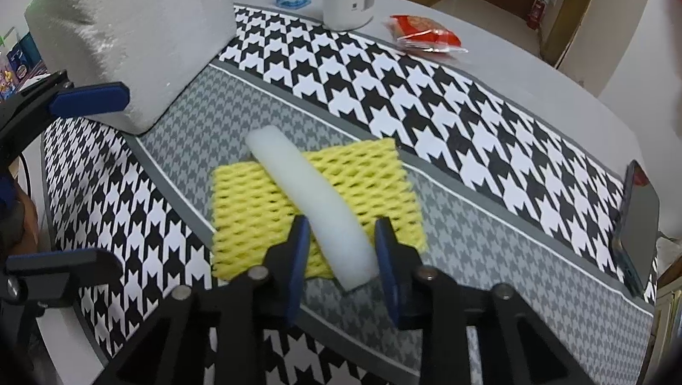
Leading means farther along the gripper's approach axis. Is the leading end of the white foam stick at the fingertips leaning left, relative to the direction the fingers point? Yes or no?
Yes

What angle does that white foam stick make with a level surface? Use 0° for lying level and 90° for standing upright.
2 deg

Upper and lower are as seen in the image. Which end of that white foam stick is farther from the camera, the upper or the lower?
Upper

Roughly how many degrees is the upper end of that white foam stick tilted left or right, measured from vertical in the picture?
Left by 37 deg

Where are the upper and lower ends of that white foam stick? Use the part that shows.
(260, 126) and (374, 277)

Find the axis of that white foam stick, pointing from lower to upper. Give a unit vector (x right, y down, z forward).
(-0.59, -0.70, 0.40)

